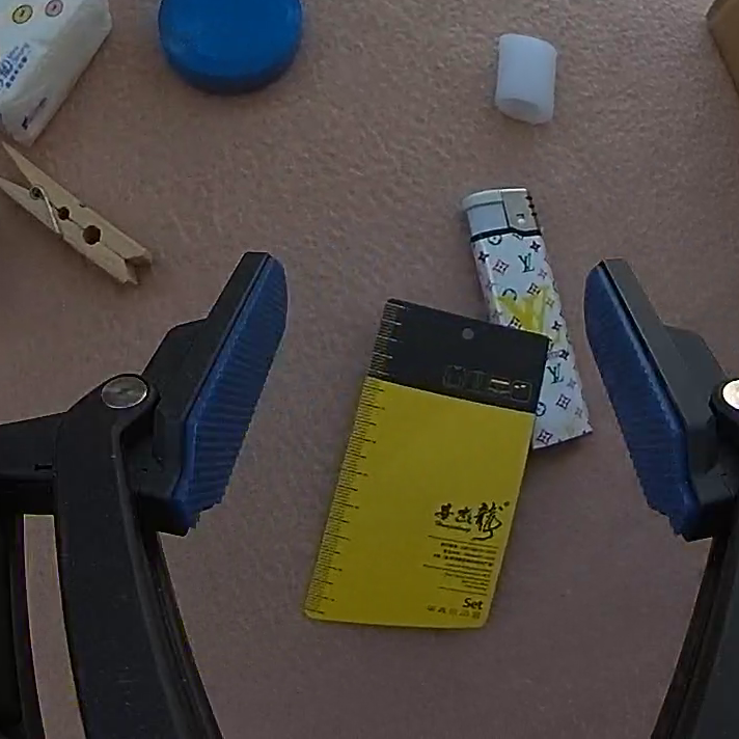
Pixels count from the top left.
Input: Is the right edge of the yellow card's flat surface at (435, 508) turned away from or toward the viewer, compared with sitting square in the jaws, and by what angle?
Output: Away by 6 degrees
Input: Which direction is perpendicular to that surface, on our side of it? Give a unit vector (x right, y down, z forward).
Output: (0.02, -0.06, -1.00)
